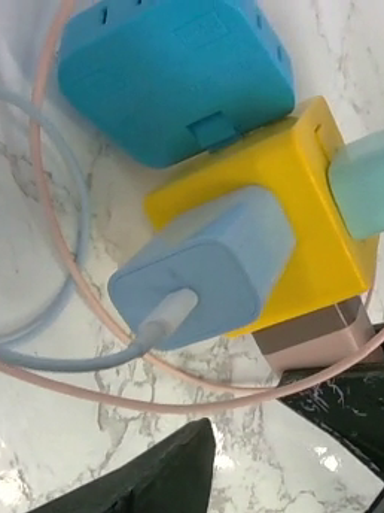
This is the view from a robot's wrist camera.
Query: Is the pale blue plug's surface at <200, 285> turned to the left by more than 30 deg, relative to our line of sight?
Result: no
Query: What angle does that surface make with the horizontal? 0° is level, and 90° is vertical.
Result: 59 deg
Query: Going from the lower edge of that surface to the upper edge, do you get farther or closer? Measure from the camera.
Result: closer
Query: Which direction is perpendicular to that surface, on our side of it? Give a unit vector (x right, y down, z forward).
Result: x=-0.30, y=0.34, z=-0.89
